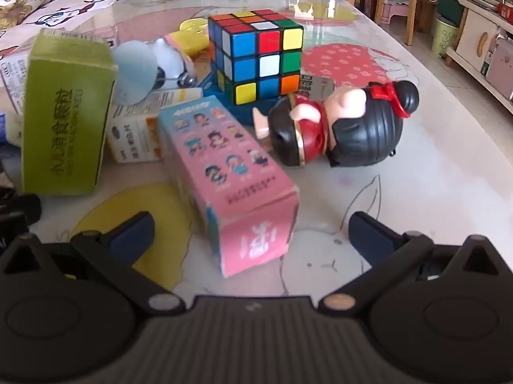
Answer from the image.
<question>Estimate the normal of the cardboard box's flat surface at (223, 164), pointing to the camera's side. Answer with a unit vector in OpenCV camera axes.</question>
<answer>[-0.02, -0.64, -0.77]</answer>
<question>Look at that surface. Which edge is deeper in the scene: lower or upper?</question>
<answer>The upper edge</answer>
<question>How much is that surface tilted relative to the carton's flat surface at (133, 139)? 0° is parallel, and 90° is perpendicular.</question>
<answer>89 deg</answer>
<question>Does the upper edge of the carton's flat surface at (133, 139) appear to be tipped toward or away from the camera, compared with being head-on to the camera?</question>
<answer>Toward</answer>
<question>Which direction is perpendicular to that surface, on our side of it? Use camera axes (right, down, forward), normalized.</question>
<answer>[0.17, 0.74, -0.65]</answer>
